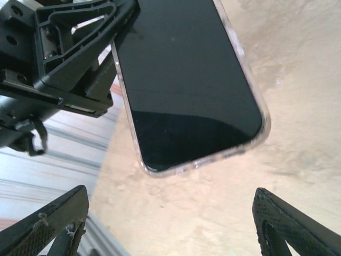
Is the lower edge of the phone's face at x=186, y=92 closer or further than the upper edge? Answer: closer
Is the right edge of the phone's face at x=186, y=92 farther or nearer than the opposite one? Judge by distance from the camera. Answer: nearer
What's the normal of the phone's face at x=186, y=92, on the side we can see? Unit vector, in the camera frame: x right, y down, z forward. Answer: (-0.47, -0.15, -0.87)
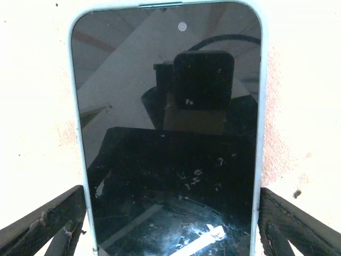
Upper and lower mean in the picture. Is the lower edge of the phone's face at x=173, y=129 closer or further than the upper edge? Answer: further
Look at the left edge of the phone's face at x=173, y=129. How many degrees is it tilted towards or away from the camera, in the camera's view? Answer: away from the camera by 5°
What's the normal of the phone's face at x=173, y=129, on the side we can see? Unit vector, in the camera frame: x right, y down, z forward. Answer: (-0.09, 0.23, -0.97)
